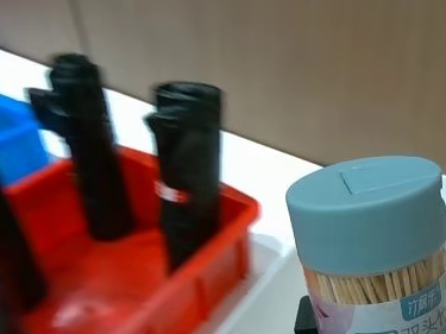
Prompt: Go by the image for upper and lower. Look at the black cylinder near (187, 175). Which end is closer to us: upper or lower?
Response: the upper end

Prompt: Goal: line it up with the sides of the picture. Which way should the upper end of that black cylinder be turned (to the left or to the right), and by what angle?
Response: turn it to the right by 2°

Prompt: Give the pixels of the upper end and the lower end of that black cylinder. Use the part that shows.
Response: (184, 82) and (191, 268)

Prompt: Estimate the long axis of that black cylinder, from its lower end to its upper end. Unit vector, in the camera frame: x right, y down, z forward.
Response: x=0.00, y=-0.88, z=-0.48

